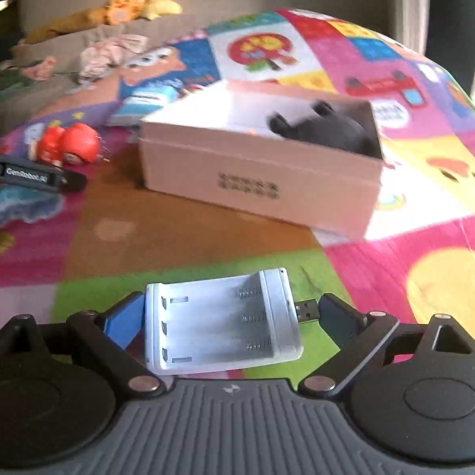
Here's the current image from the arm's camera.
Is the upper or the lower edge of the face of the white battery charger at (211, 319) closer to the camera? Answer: the lower edge
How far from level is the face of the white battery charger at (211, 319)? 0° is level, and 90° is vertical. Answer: 11 degrees
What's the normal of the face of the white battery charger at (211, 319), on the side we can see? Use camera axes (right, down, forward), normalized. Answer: [-0.03, -0.61, -0.79]
